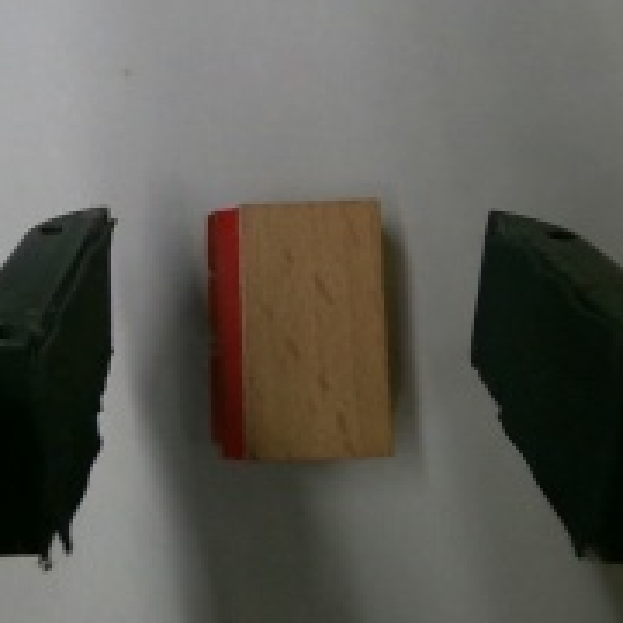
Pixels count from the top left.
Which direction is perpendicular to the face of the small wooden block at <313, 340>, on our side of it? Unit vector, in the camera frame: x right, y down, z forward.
(0.06, -0.01, -1.00)
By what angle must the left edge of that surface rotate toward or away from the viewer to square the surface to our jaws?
Turn it toward the viewer by 4°.
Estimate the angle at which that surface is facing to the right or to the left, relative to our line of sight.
Right by 4°.
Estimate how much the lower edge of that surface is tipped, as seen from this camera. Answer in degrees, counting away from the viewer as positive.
2
